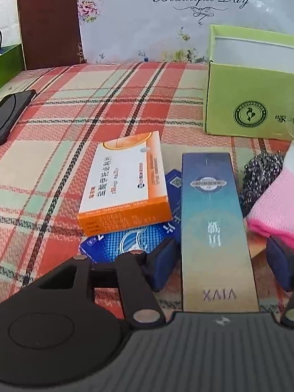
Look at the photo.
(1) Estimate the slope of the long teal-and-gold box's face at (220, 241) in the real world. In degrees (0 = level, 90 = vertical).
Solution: 3°
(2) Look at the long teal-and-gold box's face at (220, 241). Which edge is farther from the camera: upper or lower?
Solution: Upper
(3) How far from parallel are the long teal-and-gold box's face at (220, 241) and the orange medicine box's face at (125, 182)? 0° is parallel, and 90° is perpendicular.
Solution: 7°
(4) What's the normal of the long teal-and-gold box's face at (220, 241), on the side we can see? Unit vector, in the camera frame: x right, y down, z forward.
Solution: (-0.15, -0.68, -0.72)
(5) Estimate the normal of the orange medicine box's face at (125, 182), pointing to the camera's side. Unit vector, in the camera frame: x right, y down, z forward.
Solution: (-0.20, -0.75, -0.63)
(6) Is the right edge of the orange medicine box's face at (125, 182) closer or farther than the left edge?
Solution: Closer
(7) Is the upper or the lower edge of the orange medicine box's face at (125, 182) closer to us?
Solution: Lower
